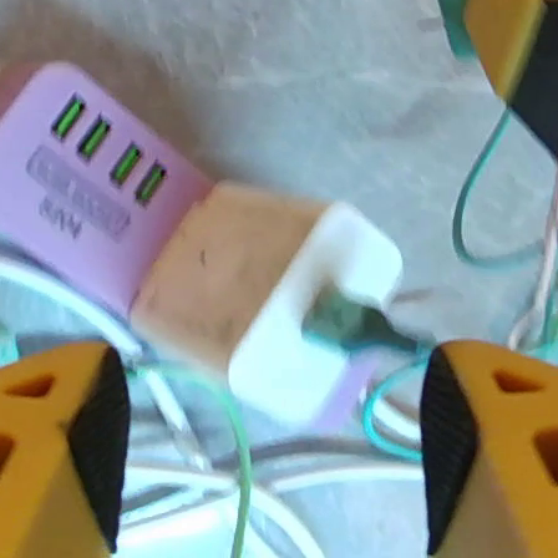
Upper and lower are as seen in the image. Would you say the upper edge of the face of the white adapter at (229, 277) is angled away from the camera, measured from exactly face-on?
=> Yes.
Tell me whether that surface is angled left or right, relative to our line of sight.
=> Left.
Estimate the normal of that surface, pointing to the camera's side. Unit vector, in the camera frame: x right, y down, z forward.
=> (-0.64, -0.49, -0.59)
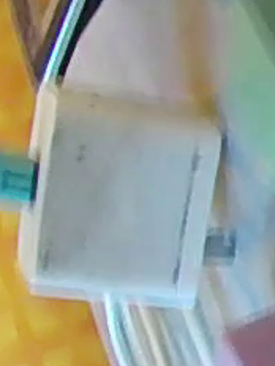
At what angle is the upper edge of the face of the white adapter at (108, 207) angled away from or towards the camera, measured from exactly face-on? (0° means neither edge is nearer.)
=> Towards by 16 degrees.
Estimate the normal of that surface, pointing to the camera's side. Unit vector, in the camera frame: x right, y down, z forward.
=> (0.31, 0.24, -0.92)
